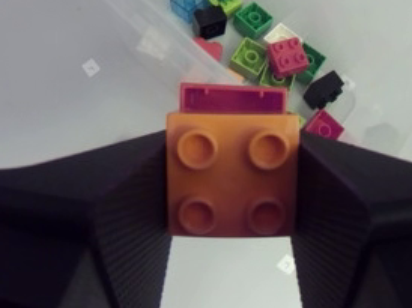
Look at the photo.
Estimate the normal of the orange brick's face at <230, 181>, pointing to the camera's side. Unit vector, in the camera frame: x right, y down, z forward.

x=-0.13, y=0.24, z=-0.96

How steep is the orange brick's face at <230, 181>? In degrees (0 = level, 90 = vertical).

29°.

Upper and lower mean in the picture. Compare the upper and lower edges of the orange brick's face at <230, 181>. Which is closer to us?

Upper.

